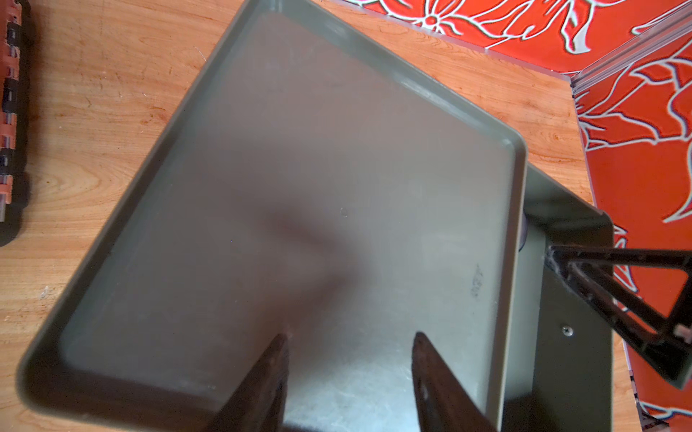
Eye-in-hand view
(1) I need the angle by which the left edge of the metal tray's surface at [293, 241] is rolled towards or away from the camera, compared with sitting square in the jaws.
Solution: towards by 18°
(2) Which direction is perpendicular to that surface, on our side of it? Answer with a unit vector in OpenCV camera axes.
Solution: x=0.29, y=-0.18, z=-0.94
